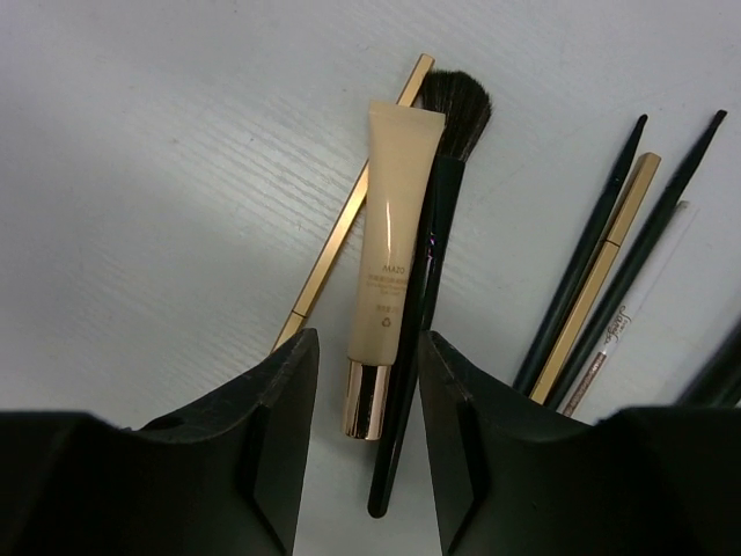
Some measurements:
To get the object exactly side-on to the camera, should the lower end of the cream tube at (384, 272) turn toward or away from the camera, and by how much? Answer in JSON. {"turn": "toward", "degrees": 1}
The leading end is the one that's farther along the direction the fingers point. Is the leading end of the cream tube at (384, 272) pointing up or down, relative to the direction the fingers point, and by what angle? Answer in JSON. {"direction": "up", "degrees": 42}
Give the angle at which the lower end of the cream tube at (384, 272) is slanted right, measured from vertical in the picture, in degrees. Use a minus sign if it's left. -8
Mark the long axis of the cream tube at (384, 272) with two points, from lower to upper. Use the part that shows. (360, 438) and (409, 105)
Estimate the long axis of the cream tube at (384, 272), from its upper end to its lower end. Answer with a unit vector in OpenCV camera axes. (-0.14, 0.99, 0.03)
